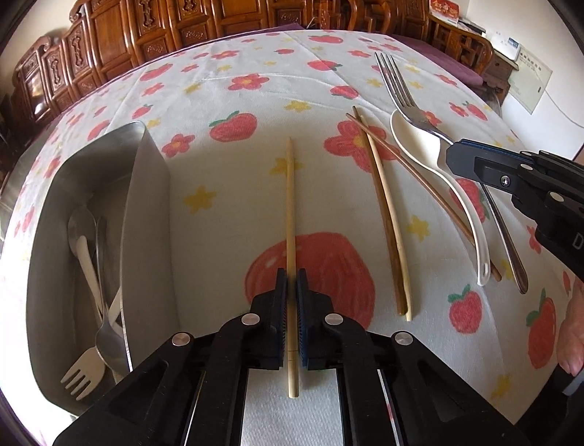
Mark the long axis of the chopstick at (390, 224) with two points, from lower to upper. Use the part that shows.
(404, 321) and (364, 128)

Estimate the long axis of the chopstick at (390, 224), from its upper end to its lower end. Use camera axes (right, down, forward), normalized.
(-0.01, 0.88, -0.47)

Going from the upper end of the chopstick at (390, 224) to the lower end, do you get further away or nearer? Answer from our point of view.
Nearer.

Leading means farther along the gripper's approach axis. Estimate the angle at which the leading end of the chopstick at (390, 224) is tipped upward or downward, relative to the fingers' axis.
Up by 46°.

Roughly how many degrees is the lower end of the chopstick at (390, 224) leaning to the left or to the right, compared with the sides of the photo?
Right by 12°.

